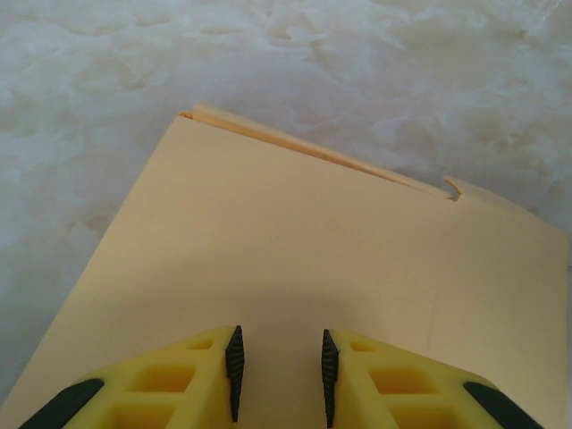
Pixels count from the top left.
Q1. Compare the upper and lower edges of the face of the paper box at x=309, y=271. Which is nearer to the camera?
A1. The lower edge.

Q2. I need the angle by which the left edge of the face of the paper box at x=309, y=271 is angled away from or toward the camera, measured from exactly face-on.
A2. 8 deg toward the camera.

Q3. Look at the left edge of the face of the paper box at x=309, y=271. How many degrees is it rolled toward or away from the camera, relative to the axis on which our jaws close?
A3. 3 deg toward the camera.

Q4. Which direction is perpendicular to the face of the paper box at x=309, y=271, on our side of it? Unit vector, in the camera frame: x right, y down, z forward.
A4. x=0.07, y=-0.34, z=-0.94

